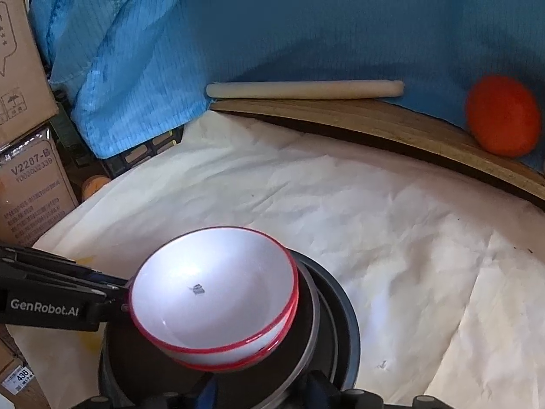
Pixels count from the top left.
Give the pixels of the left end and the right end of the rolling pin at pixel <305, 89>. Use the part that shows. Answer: <206, 95> and <403, 95>
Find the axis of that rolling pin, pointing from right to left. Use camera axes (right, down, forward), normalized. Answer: x=-0.90, y=-0.11, z=0.43
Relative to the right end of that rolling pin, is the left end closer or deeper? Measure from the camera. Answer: Deeper
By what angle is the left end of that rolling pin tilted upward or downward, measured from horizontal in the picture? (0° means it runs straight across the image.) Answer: 0°
